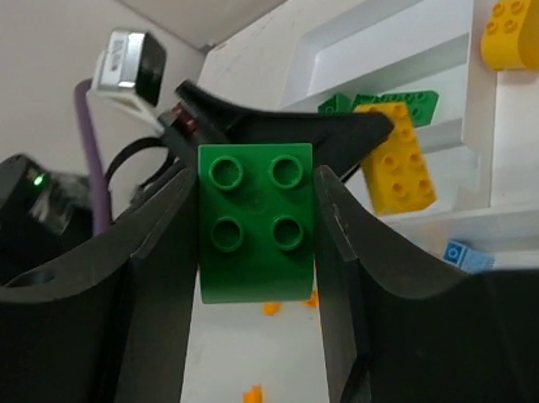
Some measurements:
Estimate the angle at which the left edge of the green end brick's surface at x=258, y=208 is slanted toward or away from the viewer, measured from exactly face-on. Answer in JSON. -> {"direction": "toward", "degrees": 1}
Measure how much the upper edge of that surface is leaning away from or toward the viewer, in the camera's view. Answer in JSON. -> {"direction": "toward", "degrees": 1}
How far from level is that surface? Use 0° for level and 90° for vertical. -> 61 degrees
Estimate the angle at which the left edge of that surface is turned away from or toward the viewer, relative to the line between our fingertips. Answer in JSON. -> {"direction": "toward", "degrees": 3}
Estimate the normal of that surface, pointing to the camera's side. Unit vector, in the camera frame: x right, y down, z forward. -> x=0.04, y=0.01, z=-1.00
